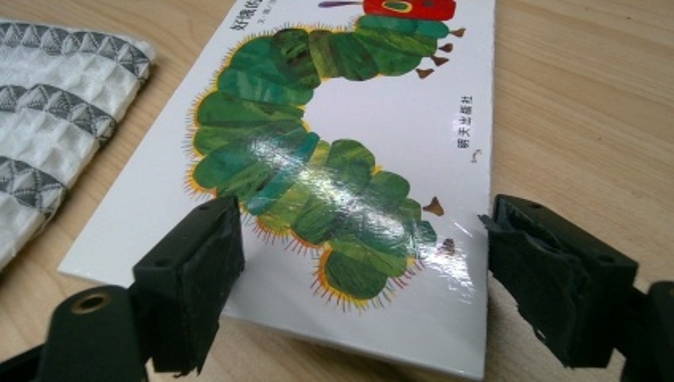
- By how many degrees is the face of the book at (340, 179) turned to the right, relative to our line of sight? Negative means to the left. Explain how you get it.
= Normal (right, down, forward): [-0.11, -0.51, -0.85]
Result: -7
